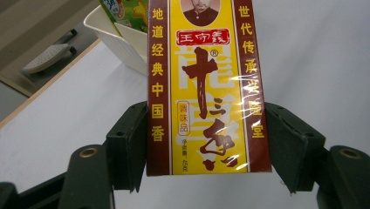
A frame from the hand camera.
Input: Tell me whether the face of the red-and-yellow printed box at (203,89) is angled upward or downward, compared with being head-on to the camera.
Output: Up.
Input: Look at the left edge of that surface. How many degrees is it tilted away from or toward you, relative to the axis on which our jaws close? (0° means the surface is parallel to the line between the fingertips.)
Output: Away by 1 degree.
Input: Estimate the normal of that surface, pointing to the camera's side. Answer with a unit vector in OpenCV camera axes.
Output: (-0.02, -0.19, -0.98)
